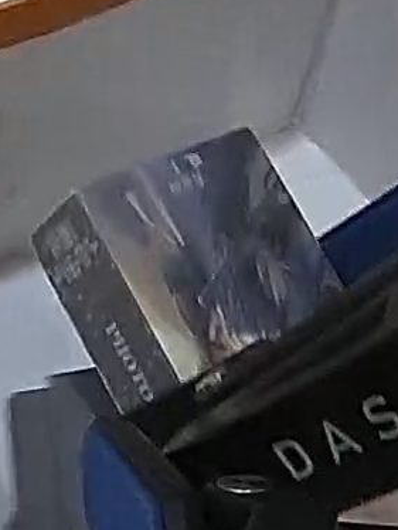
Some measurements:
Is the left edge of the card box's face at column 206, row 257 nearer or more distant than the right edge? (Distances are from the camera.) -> Nearer
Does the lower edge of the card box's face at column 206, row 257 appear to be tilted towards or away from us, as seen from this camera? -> Towards us
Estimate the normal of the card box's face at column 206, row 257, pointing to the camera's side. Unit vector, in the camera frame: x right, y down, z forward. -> (0.42, -0.45, -0.79)
